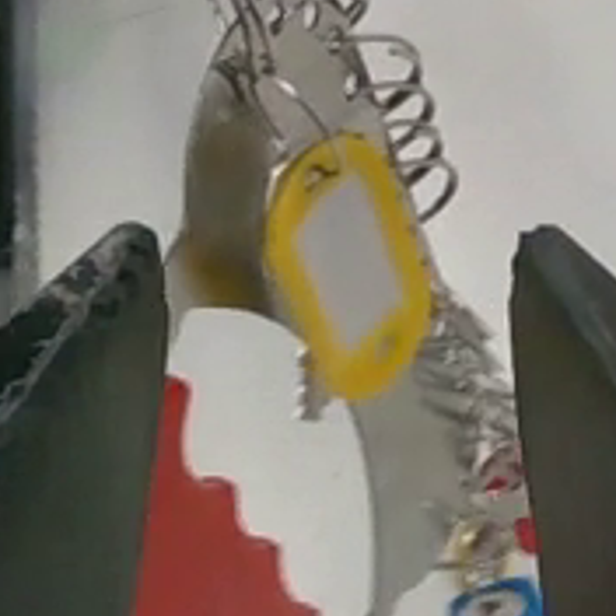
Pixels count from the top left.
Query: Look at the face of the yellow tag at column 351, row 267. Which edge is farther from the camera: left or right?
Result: The right edge
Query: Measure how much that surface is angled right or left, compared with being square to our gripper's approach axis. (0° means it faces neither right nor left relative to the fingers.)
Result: Right by 38°
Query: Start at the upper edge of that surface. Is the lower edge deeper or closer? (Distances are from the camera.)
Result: Deeper
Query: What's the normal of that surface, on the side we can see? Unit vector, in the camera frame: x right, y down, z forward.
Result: [0.54, 0.44, -0.72]
